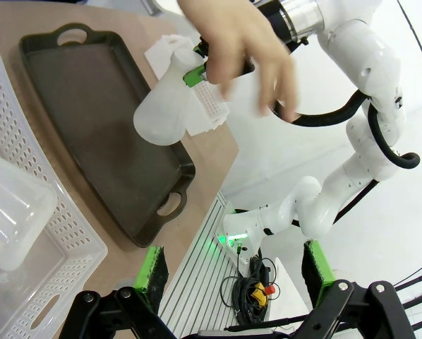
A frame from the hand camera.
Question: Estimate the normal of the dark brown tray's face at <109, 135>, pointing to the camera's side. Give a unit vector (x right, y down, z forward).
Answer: (0.84, -0.35, -0.42)

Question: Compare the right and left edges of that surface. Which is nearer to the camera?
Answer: Left

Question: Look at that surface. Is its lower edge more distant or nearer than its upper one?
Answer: Nearer

